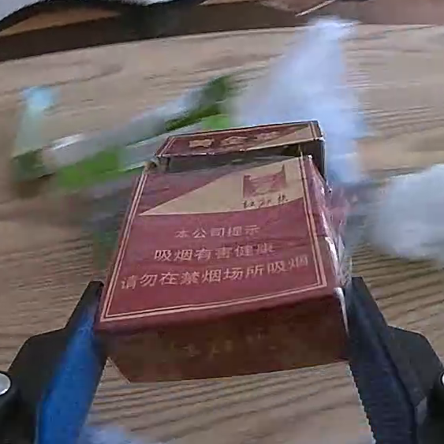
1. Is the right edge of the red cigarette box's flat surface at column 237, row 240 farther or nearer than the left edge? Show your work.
Normal (right, down, forward): x=-0.21, y=-0.79, z=-0.57
Result: nearer
